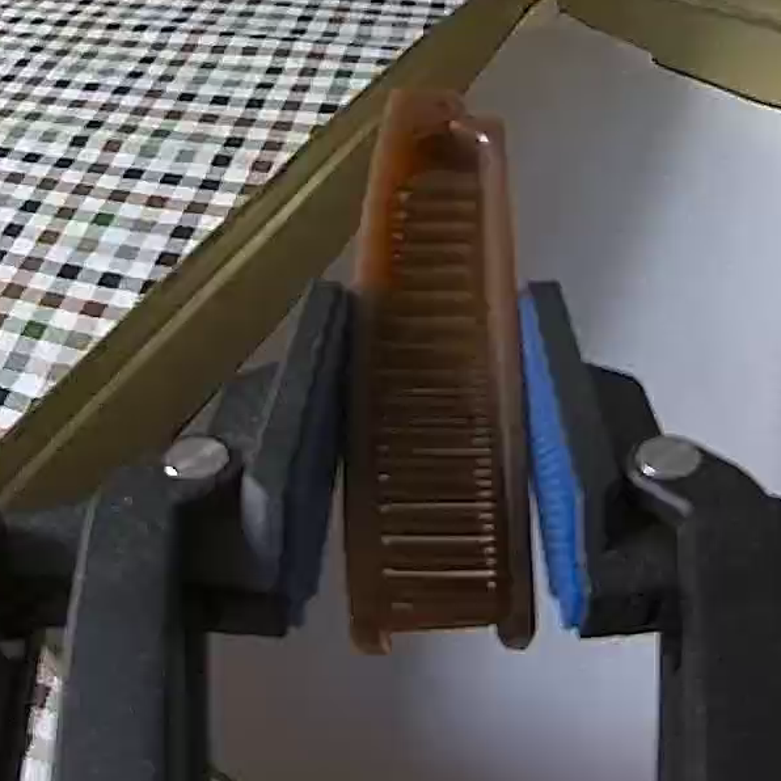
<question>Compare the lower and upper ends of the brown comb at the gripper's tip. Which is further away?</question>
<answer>upper</answer>
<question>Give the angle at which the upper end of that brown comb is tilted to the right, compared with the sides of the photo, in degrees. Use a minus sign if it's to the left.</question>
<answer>-1</answer>
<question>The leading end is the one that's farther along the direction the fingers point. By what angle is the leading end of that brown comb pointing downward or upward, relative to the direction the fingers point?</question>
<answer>31 degrees up</answer>
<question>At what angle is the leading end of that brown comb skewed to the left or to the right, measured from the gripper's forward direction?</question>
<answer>0 degrees</answer>
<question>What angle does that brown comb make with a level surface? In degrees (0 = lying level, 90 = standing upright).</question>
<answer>14 degrees</answer>
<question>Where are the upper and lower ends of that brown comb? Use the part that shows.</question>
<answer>column 434, row 90 and column 441, row 650</answer>
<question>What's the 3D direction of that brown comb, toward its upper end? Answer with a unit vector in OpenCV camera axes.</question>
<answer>x=0.02, y=-0.92, z=0.39</answer>
